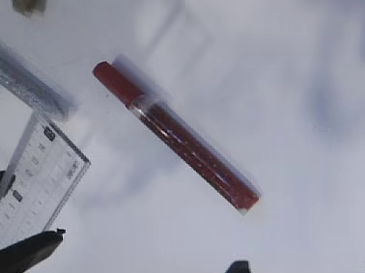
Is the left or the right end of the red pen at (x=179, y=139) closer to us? Right.
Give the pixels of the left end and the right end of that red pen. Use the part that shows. (x=98, y=63) and (x=252, y=206)
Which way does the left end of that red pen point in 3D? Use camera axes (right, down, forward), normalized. x=-0.68, y=-0.66, z=0.32
